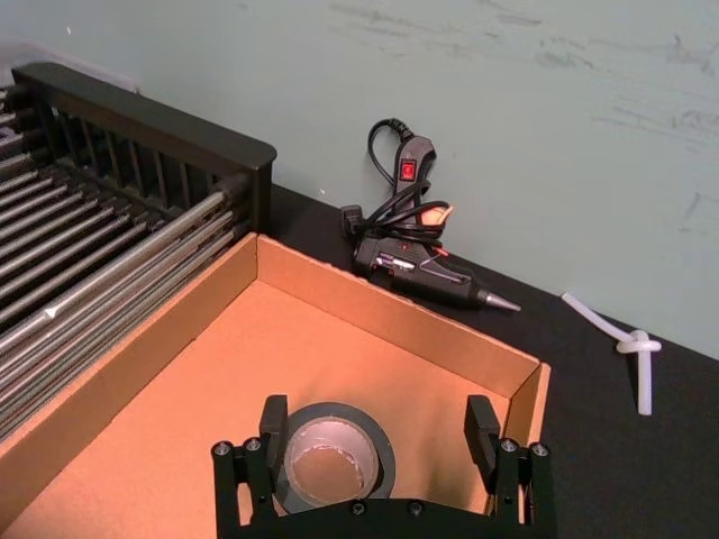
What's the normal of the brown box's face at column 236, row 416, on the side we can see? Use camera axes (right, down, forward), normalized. [0.15, -0.74, -0.66]
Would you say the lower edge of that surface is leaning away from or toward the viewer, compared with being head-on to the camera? toward
